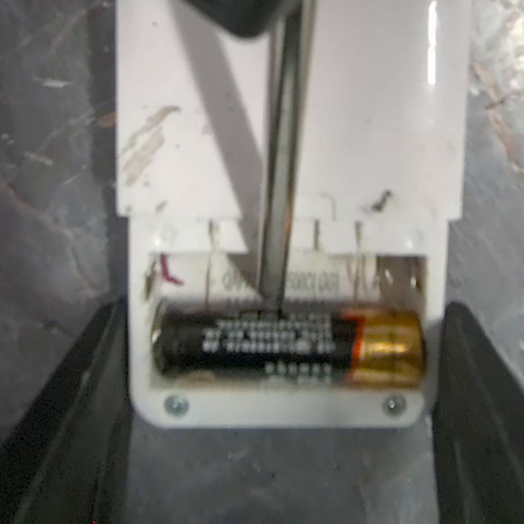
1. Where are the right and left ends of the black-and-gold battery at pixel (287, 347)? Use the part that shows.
(424, 353) and (152, 340)
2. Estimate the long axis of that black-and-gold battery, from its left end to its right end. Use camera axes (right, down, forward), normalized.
(1.00, 0.05, -0.01)
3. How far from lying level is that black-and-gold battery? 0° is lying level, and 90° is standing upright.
2°
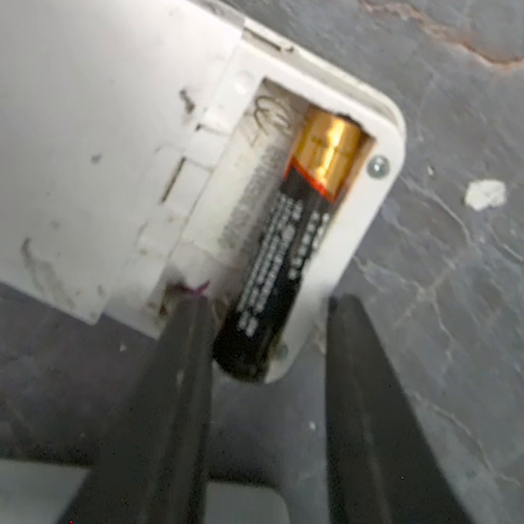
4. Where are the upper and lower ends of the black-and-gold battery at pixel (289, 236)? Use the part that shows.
(340, 115) and (232, 376)
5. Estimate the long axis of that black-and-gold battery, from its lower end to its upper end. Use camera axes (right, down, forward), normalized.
(0.41, -0.85, -0.33)
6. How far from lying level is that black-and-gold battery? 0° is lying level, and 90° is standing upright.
8°
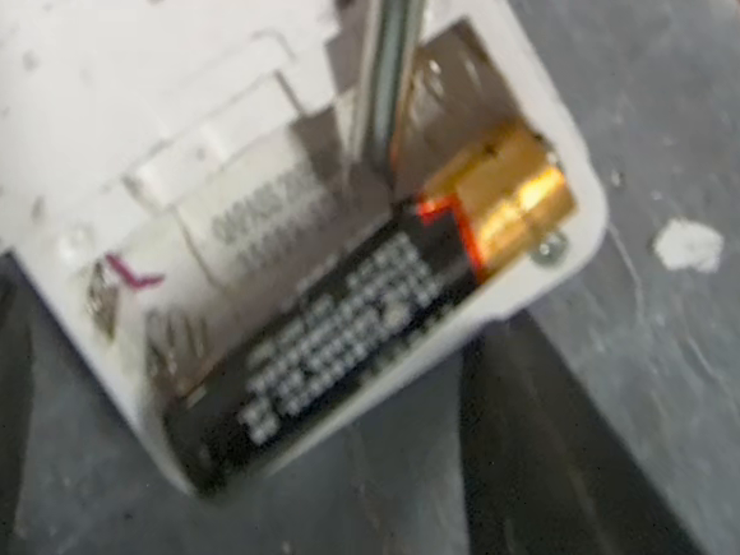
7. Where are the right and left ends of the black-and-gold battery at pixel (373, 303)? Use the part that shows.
(550, 151) and (182, 468)
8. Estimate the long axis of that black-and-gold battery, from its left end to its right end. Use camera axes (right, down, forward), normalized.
(0.79, -0.59, -0.14)
